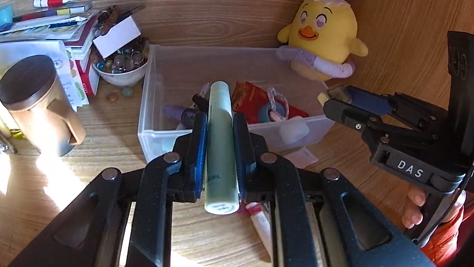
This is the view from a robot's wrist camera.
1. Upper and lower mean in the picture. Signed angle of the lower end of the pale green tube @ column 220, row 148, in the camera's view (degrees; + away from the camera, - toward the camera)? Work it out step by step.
Ends: lower column 220, row 214; upper column 220, row 81
Axis, upper to lower (right, down, forward): [0.06, 0.77, -0.64]
Result: -41
